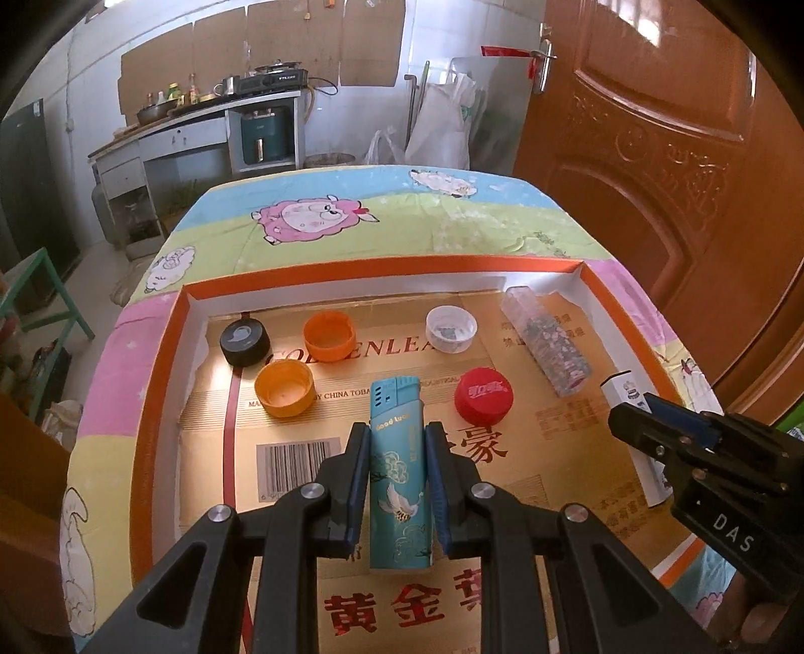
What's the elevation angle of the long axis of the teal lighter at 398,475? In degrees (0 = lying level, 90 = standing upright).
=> 3 deg
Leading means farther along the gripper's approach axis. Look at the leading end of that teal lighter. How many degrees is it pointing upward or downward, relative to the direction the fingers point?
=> 38 deg upward
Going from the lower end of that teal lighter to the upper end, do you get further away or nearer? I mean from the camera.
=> further away
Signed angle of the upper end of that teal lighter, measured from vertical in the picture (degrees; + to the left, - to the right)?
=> 3
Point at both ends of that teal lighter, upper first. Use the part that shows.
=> 393,376 and 404,572
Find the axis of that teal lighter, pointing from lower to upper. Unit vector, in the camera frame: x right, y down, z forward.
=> [-0.06, -0.75, 0.66]
